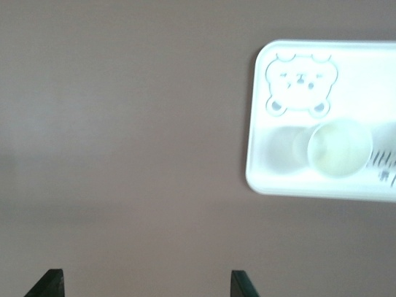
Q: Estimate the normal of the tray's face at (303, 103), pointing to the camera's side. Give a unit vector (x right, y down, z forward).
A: x=0.05, y=0.05, z=-1.00
